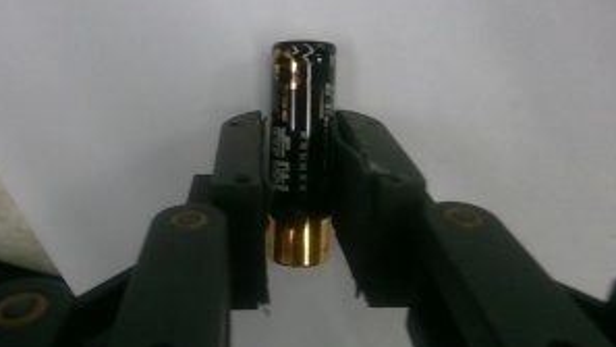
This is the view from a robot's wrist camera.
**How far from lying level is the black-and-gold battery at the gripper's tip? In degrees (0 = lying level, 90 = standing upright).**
1 degree

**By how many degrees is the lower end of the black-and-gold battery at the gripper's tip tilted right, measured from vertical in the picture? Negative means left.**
2

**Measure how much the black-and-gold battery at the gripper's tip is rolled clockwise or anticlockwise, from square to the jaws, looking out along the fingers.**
3 degrees anticlockwise

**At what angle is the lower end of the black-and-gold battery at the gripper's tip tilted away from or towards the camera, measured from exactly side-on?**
8 degrees away

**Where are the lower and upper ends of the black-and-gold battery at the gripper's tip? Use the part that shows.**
x=304, y=266 and x=297, y=42

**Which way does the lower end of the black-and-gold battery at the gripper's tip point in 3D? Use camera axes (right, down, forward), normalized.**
(0.02, 0.98, 0.17)

